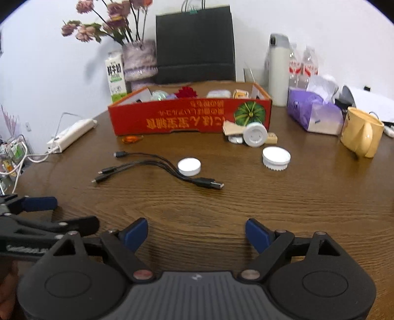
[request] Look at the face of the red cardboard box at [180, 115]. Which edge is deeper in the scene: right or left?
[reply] left
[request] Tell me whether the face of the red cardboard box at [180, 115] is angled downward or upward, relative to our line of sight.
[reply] down
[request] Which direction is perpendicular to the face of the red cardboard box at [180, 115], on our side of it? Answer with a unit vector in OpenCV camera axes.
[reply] x=-0.13, y=0.59, z=-0.80
